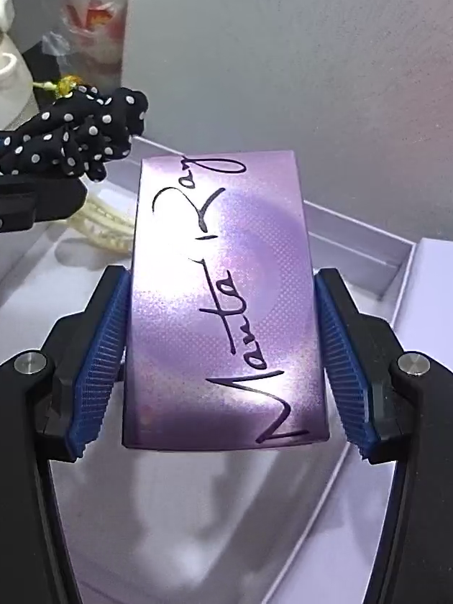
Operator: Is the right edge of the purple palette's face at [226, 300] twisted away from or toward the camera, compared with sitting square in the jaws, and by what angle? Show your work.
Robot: Normal (right, down, forward): (-0.04, -0.33, -0.94)
Line between the fingertips: (1.00, 0.00, 0.01)
Result: Toward the camera by 3 degrees.
